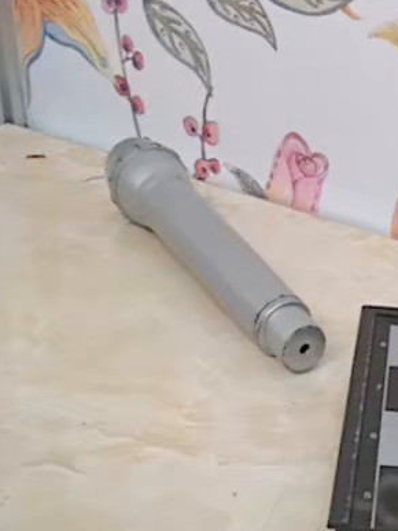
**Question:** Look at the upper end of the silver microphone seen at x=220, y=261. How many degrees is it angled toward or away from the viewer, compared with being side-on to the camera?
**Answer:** away by 52 degrees

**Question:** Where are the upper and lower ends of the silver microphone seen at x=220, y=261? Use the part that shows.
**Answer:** x=110, y=150 and x=320, y=363

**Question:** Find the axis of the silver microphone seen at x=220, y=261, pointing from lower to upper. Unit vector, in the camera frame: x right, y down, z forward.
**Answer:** [-0.44, -0.44, 0.78]

